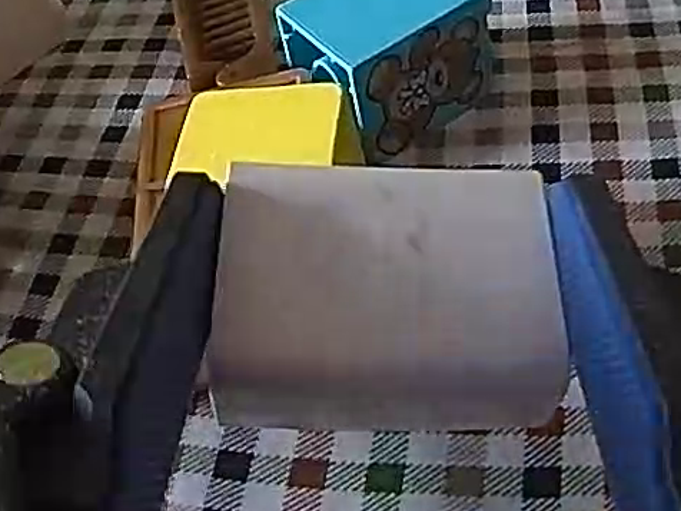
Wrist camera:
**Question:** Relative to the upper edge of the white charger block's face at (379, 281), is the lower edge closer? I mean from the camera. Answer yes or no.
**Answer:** yes

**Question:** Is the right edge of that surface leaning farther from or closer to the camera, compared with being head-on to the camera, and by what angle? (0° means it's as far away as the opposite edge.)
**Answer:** farther by 2°

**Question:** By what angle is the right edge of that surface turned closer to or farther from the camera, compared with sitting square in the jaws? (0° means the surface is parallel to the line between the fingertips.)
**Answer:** farther by 2°

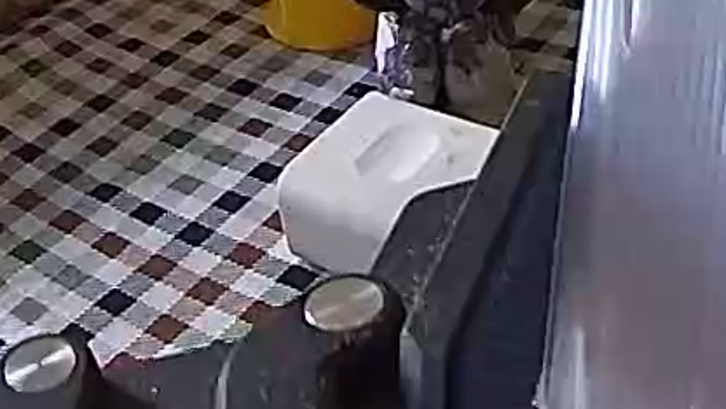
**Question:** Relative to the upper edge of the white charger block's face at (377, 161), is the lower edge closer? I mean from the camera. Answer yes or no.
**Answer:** yes

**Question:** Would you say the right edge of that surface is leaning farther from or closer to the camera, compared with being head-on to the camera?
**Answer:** closer

